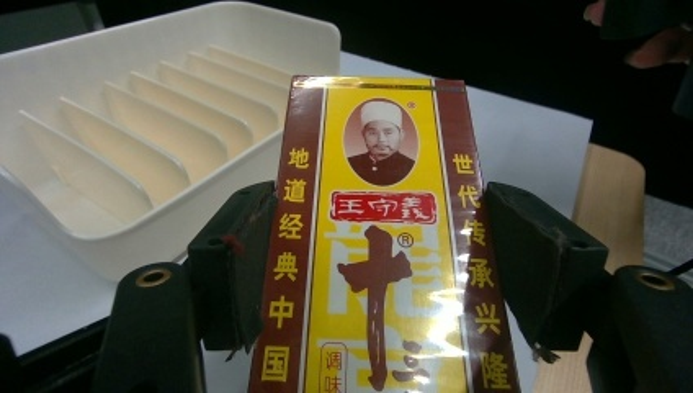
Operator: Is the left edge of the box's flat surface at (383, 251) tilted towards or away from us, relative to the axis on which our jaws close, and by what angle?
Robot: Towards by 1 degree
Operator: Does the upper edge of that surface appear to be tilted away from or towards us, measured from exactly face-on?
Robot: Away
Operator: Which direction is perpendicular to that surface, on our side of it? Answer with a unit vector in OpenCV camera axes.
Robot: [0.02, -0.50, -0.86]
